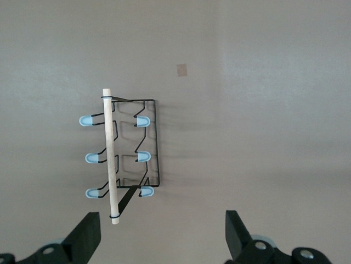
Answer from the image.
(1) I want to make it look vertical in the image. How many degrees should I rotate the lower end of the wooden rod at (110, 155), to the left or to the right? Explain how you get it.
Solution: Ends: lower (115, 224); upper (106, 88)
Result: turn it left by 4°
